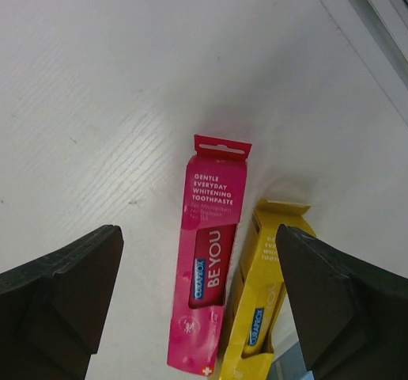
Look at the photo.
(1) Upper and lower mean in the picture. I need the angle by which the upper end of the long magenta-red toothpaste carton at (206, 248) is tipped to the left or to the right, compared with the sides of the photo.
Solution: 7 degrees right
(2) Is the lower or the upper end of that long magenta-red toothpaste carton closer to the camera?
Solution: upper
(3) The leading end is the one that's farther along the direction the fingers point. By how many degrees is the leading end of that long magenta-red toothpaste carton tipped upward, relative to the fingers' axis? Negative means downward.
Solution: 57
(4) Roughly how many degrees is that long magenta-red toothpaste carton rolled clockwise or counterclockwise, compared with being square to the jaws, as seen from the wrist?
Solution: 6 degrees CW
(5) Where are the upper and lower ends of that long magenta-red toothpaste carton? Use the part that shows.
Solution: (219, 137) and (191, 373)
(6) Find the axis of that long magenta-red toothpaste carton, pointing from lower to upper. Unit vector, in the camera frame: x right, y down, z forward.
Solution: (0.10, -0.95, -0.28)
